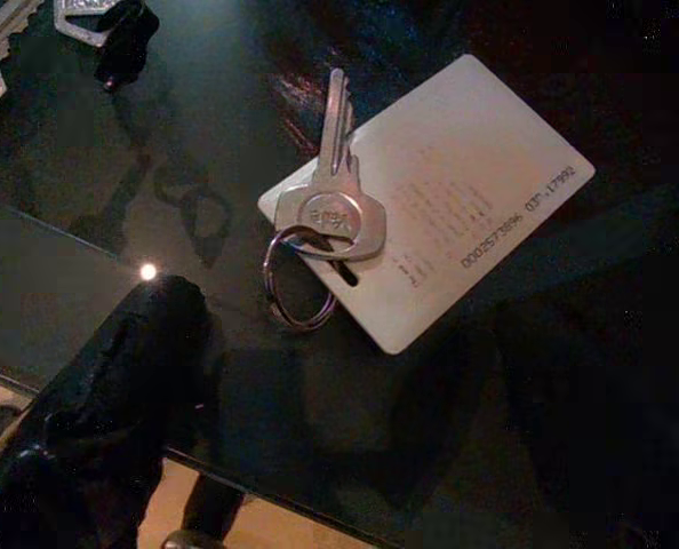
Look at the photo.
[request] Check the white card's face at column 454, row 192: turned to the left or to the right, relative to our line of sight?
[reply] Right.
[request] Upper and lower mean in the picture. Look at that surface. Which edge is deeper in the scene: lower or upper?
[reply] Upper.
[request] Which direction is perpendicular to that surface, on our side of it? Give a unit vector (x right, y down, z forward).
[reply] (0.19, -0.28, -0.94)
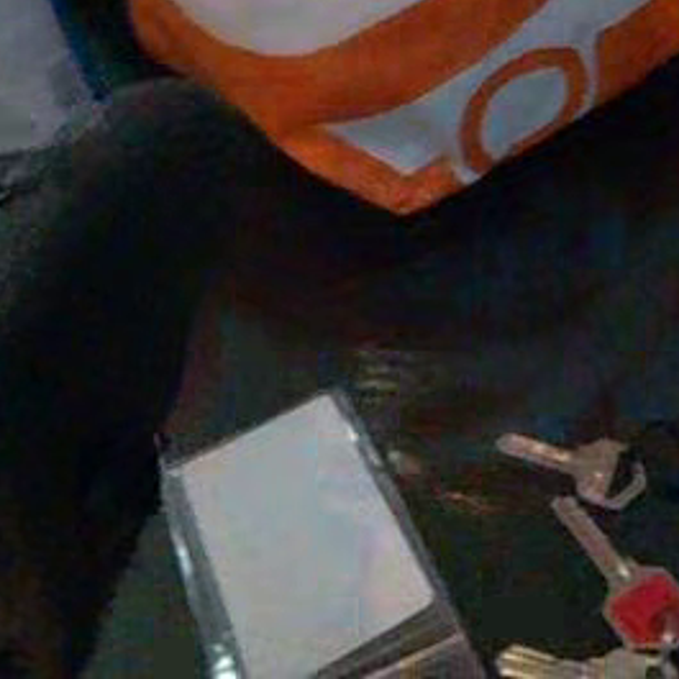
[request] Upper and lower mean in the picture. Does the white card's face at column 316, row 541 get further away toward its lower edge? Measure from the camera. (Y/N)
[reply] N
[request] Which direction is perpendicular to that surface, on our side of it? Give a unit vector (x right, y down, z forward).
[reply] (-0.28, -0.63, -0.73)
